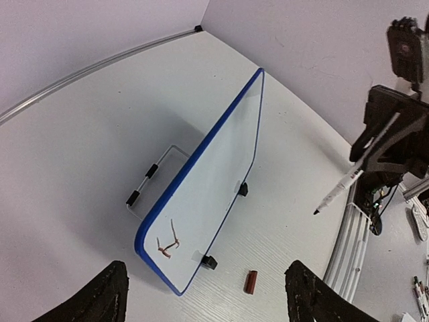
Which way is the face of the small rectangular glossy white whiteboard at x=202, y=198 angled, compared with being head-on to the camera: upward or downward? down
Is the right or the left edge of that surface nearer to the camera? left
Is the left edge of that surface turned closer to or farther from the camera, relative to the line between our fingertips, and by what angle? closer by 63 deg
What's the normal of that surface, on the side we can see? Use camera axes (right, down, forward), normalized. (0.90, 0.31, -0.31)
